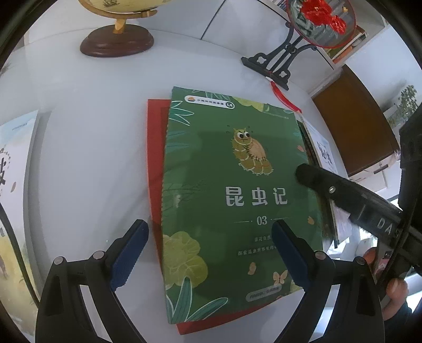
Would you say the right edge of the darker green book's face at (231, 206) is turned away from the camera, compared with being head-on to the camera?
Yes
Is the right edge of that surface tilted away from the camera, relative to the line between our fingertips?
Yes
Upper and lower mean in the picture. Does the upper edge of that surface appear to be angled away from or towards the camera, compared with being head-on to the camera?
Away
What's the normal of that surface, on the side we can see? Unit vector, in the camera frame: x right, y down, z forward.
(0.29, -0.37, -0.88)
